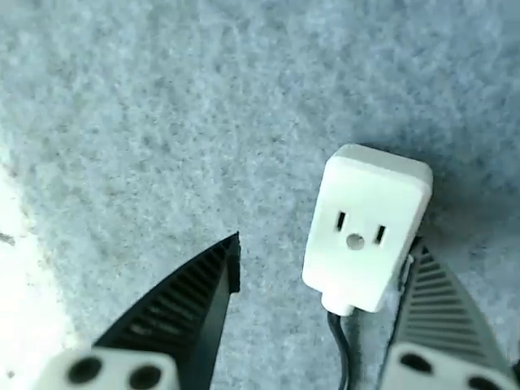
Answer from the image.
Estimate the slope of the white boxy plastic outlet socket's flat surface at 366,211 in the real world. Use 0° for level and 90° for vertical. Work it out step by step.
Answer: Normal (right, down, forward): x=-0.37, y=0.36, z=-0.85
Up: x=-0.28, y=0.33, z=-0.90
Result: 6 degrees
